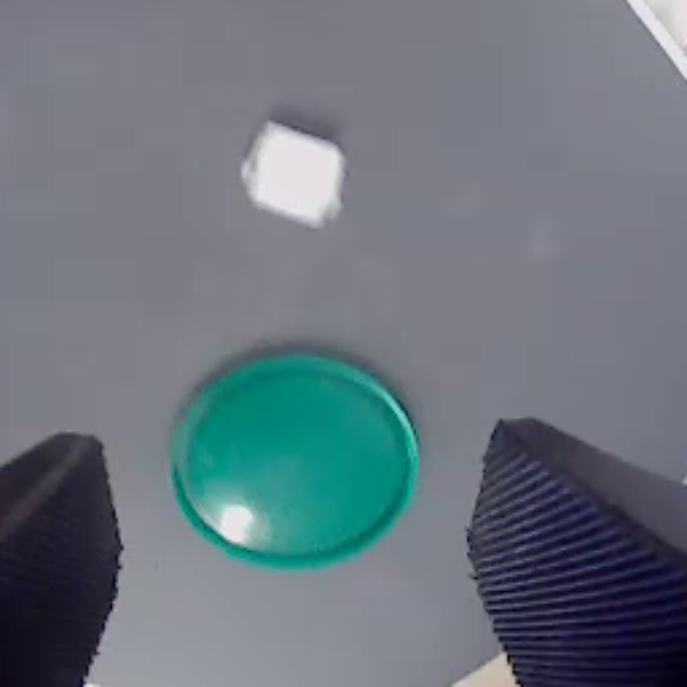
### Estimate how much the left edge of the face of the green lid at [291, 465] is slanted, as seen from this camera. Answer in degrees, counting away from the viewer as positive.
-10

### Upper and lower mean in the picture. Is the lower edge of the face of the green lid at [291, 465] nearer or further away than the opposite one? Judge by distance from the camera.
Further away.

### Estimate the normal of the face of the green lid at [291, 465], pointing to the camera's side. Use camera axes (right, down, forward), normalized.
[0.23, 0.11, -0.97]

